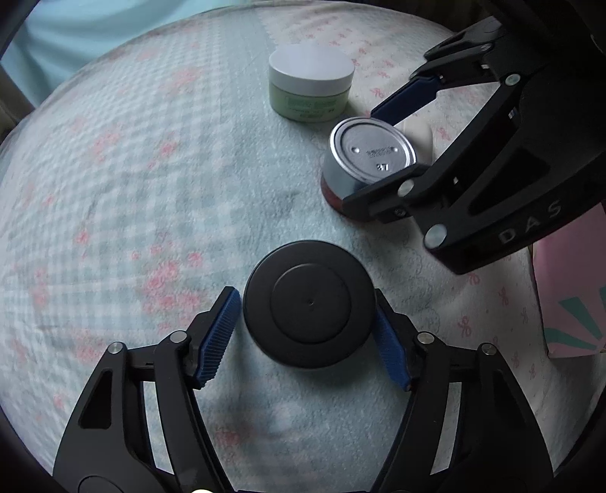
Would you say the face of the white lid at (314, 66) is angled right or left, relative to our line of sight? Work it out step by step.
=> Normal (right, down, forward): x=0.07, y=-0.27, z=-0.96
Result: right
